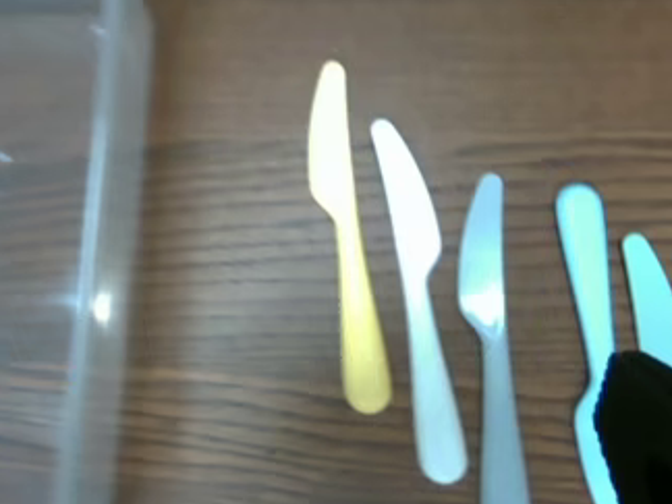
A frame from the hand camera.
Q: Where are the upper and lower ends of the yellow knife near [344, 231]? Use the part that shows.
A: [318, 62] and [372, 413]
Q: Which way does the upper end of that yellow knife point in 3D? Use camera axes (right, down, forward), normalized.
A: x=-0.14, y=-0.99, z=0.06
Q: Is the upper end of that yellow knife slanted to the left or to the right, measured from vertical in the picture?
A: left
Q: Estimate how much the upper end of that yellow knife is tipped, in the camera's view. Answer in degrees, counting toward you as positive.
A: -5
